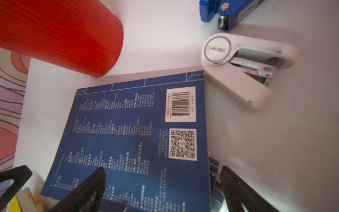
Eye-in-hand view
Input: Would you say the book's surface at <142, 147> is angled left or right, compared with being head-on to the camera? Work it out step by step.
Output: Normal (right, down, forward): x=-0.31, y=-0.30, z=-0.90
Result: left
